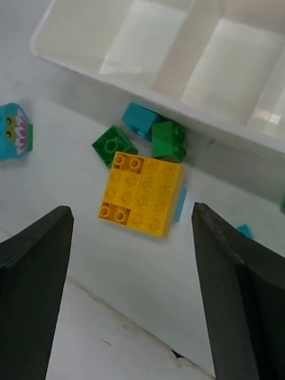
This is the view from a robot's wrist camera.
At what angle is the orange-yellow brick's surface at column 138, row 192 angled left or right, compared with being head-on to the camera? Left by 23 degrees.
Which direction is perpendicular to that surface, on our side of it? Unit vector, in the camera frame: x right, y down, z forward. [-0.37, -0.15, -0.92]
